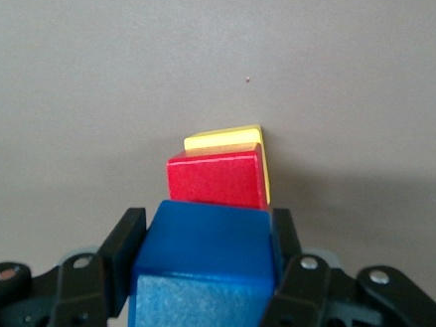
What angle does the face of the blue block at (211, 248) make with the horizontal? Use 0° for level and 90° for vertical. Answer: 75 degrees
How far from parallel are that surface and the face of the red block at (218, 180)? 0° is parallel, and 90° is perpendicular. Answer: 79 degrees
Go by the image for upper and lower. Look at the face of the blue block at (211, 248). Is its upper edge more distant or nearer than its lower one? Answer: More distant
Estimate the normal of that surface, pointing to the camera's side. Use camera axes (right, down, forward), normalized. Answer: [0.07, -0.91, -0.41]
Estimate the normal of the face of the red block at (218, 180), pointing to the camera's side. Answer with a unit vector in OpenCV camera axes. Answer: [-0.23, 0.21, -0.95]
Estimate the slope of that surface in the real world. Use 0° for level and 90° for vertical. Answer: 7 degrees
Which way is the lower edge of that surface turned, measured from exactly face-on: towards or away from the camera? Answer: Away
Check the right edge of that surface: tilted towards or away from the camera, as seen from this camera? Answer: Towards
